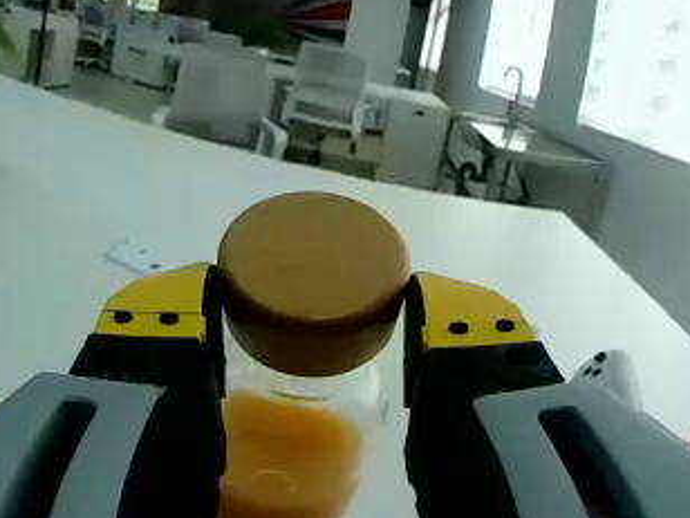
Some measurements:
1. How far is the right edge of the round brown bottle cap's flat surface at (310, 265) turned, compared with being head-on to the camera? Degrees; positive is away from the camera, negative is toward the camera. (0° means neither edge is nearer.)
3
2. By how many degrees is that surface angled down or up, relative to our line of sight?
26° up
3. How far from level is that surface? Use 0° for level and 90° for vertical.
37°
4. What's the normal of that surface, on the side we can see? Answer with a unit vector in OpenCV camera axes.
(0.10, -0.45, -0.89)
